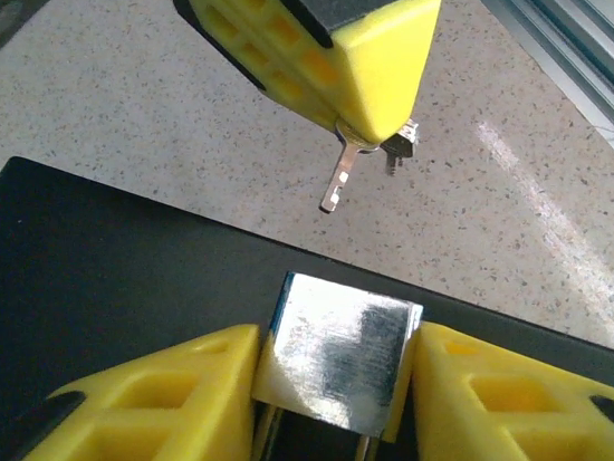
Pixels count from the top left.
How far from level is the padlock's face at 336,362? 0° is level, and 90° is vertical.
4°
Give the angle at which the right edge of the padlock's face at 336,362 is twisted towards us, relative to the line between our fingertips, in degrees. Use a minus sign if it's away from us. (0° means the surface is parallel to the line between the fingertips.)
4
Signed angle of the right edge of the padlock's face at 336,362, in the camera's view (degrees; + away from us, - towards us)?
-4
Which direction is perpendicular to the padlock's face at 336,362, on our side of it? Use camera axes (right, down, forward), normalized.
(-0.13, -0.23, -0.96)
